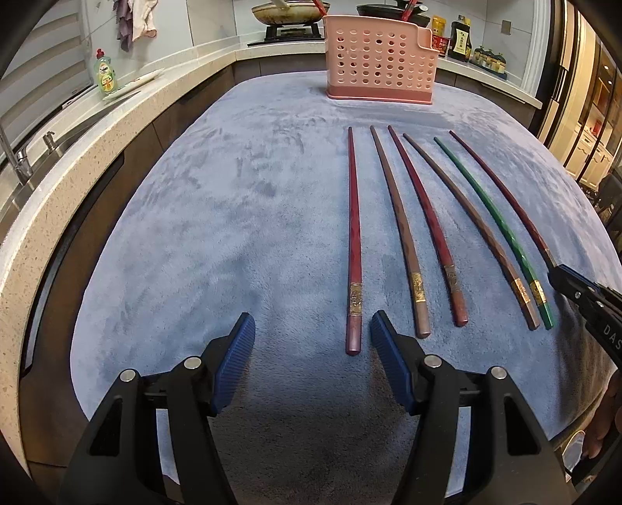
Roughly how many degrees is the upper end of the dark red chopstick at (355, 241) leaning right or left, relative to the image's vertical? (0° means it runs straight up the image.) Left by 1°.
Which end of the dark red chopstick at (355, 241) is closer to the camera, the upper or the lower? The lower end.
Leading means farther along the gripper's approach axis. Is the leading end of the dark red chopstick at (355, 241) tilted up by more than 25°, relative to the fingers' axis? Yes.
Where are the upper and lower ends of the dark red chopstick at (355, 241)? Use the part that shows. (349, 127) and (353, 355)
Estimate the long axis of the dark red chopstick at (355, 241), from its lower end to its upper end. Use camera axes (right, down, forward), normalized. (0.10, -0.81, 0.58)
